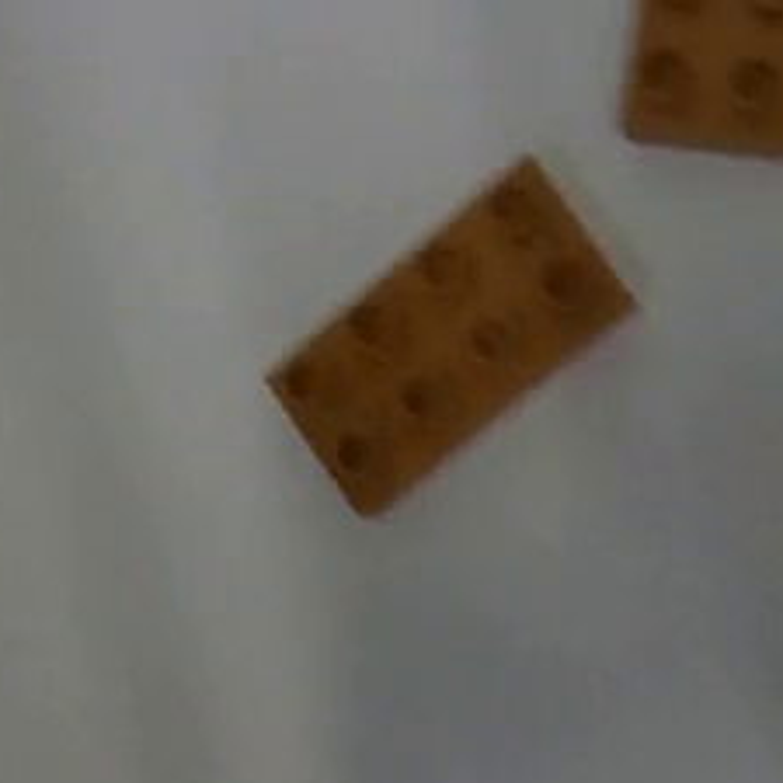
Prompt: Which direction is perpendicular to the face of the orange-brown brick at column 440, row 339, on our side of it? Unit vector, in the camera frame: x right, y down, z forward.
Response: (-0.30, -0.15, -0.94)

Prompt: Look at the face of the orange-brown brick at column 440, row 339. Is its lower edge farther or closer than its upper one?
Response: Closer

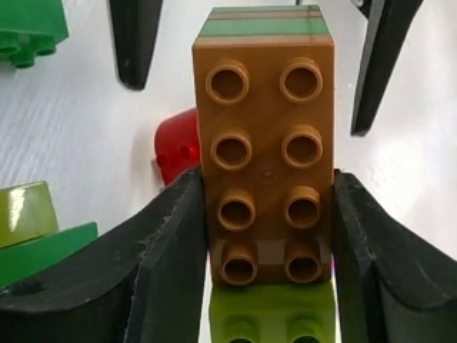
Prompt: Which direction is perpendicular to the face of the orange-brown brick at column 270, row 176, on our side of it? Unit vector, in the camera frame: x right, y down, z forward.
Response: (-0.08, 0.42, -0.91)

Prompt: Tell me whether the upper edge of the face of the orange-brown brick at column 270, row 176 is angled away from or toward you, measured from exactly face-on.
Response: Toward me

